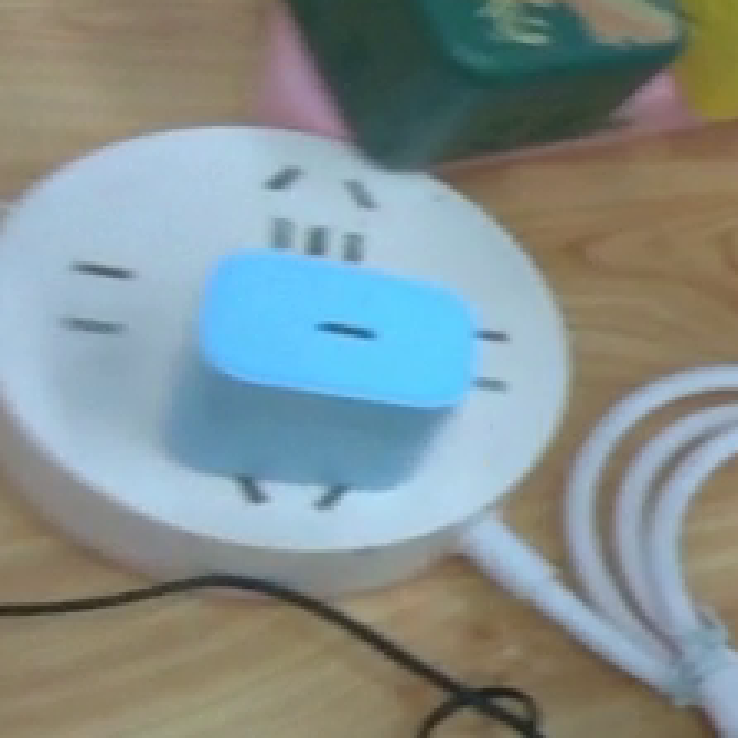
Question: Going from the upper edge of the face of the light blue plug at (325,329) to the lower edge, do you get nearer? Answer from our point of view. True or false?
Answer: True

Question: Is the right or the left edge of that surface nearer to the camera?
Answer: The left edge

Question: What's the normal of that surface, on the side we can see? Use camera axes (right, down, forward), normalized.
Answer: x=0.19, y=-0.42, z=-0.88

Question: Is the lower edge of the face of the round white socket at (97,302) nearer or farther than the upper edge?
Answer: Nearer

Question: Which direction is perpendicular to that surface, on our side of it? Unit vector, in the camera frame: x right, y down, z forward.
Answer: x=0.18, y=-0.45, z=-0.88

